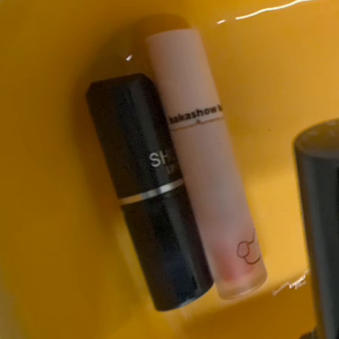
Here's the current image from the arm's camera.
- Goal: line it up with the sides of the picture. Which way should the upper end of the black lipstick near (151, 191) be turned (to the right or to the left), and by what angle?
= Turn it to the right by 16 degrees.
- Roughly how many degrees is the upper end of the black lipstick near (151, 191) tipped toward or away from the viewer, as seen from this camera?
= Toward the viewer by 4 degrees.
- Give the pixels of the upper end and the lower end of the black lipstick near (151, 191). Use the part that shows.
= (118, 76) and (184, 306)
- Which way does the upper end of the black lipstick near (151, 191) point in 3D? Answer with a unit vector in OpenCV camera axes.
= [-0.27, -0.96, -0.04]
